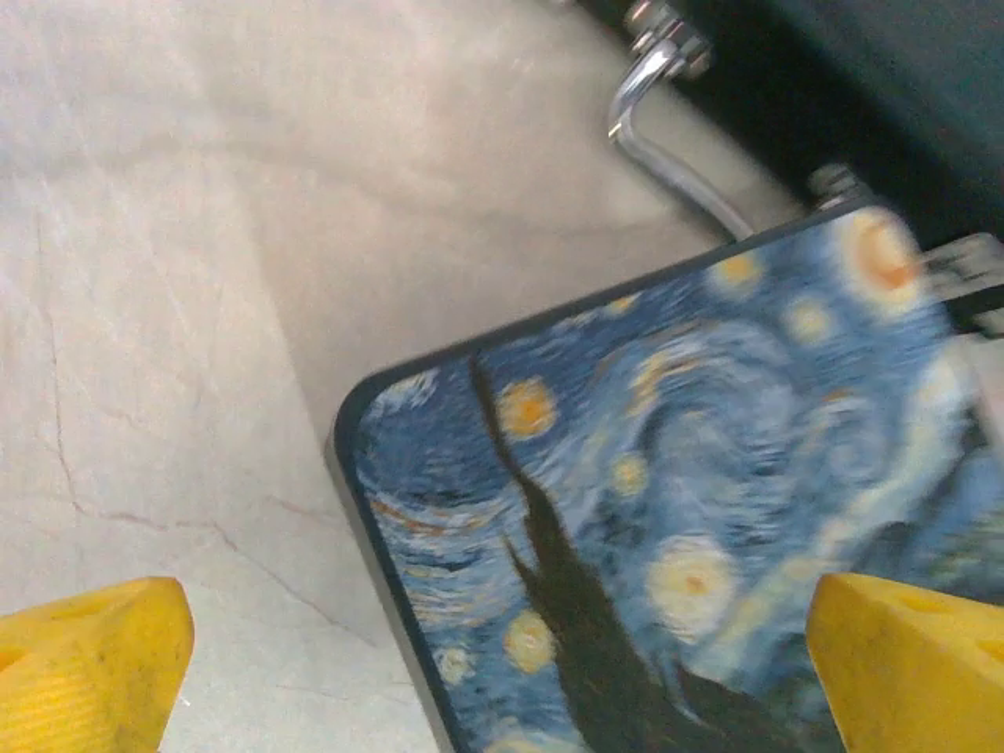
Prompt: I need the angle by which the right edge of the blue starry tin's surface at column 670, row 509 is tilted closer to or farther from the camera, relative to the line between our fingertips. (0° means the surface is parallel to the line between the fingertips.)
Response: 19 degrees farther from the camera

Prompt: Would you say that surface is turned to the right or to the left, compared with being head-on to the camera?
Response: to the right

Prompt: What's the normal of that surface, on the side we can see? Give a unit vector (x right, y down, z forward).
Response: (0.33, -0.16, -0.93)

